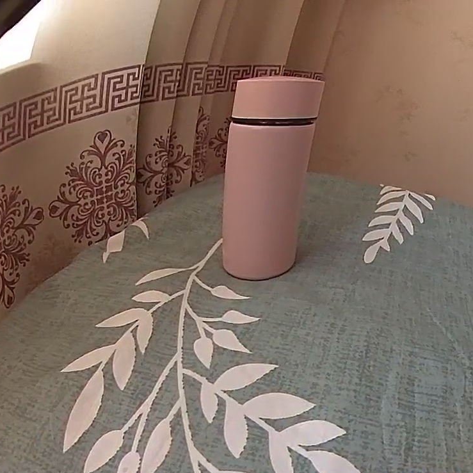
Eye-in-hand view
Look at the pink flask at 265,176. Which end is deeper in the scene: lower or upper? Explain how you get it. Ends: upper 284,77; lower 256,279
Axis, lower to upper (right, down, forward): x=-0.01, y=-0.90, z=-0.43
Result: The lower end
